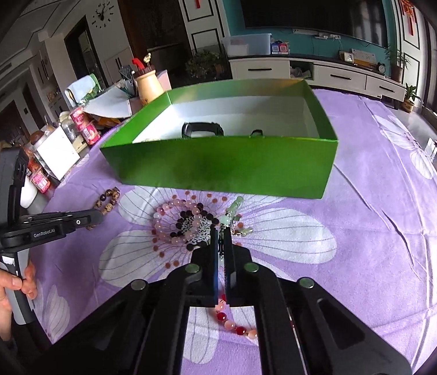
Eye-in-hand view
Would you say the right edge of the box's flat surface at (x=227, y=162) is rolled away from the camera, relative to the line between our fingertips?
no
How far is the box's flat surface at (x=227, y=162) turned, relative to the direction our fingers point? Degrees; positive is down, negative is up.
37
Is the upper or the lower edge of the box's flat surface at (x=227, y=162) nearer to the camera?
upper
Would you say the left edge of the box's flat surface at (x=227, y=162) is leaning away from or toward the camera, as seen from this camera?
away
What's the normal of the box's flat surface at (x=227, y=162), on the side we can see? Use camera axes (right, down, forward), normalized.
x=-0.25, y=0.76, z=-0.60
